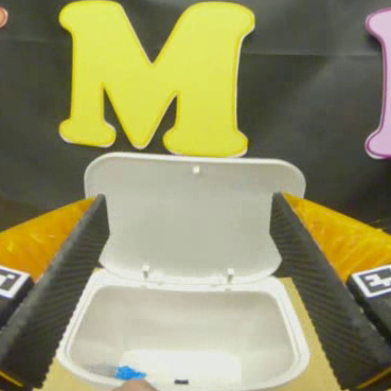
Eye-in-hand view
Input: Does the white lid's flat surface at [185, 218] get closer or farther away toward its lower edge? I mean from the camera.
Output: farther away
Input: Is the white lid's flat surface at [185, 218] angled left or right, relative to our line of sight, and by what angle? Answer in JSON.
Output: {"direction": "left", "degrees": 4}
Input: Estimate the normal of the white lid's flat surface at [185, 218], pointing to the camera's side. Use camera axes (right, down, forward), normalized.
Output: [-0.02, 0.56, -0.83]
